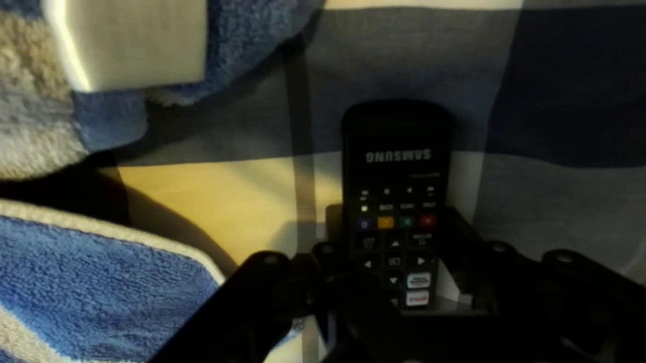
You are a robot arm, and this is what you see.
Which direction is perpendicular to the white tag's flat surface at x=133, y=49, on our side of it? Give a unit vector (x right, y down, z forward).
[0.55, 0.46, -0.70]
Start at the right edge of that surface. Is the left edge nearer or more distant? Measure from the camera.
Nearer
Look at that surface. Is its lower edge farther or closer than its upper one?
Farther
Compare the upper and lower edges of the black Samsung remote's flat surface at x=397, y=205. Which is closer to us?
Upper
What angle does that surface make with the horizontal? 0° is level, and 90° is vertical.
12 deg
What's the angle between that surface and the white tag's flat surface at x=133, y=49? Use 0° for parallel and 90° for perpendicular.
34 deg
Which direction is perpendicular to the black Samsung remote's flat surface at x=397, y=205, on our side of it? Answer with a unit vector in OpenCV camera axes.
[0.02, 0.38, -0.92]
